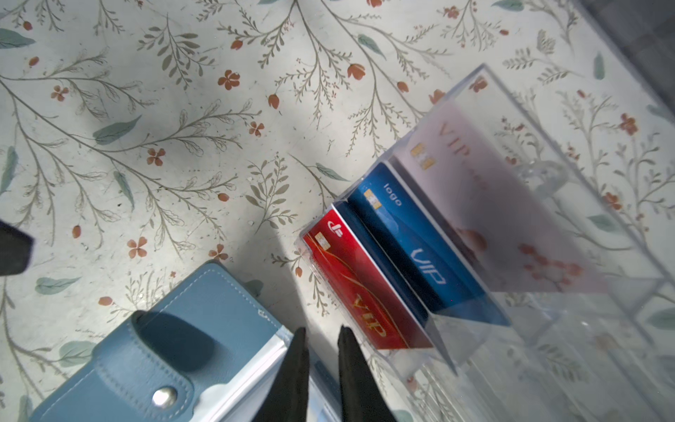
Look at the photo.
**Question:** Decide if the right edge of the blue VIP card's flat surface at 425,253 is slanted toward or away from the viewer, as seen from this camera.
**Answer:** Toward the viewer

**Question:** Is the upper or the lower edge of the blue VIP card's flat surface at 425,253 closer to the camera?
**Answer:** The upper edge

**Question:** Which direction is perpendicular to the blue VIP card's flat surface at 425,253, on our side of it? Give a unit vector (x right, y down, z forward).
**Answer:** (-0.67, 0.47, -0.58)

